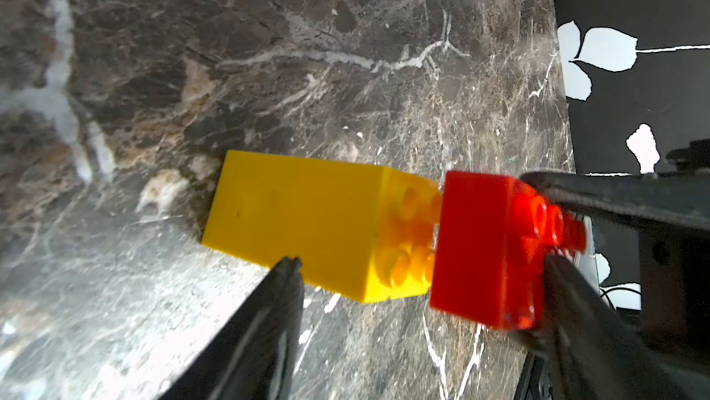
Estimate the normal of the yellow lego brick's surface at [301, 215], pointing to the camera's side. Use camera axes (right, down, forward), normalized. [-0.63, -0.09, -0.77]
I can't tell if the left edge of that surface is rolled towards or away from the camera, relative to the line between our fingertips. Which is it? away from the camera
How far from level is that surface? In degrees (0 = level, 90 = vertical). 89°
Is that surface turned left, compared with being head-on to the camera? yes
